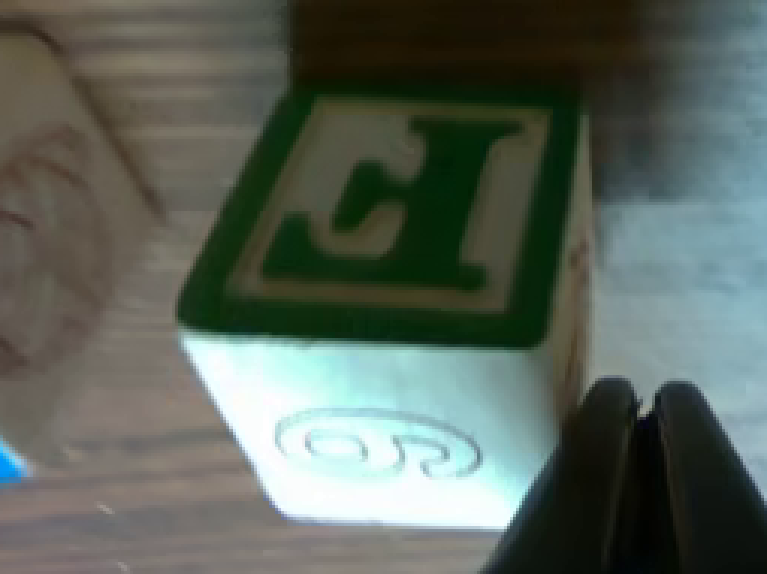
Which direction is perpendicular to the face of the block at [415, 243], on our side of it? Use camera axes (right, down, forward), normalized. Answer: x=-0.20, y=-0.52, z=-0.83
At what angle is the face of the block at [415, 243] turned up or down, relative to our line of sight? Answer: 34 degrees up
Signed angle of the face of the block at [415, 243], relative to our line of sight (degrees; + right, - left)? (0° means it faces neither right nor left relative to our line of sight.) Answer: -12
